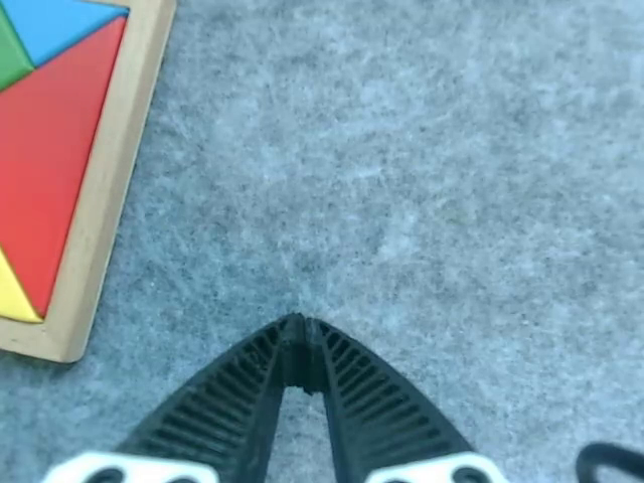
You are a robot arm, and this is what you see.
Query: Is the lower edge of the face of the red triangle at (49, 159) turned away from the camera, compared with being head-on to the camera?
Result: no
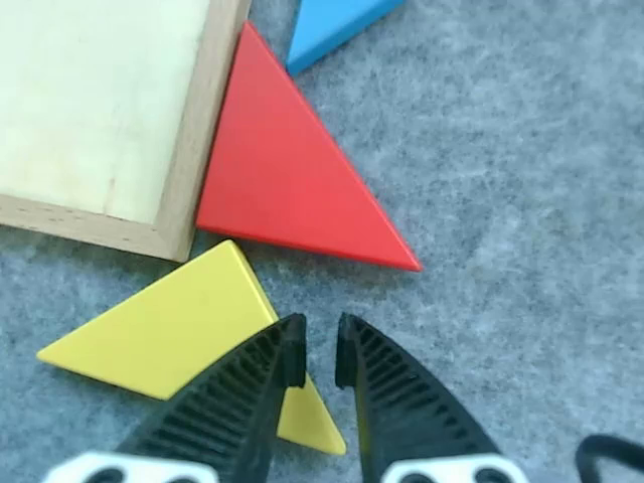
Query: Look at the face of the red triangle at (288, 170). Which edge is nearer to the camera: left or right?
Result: the right edge
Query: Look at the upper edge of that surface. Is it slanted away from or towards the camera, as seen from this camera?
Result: away from the camera
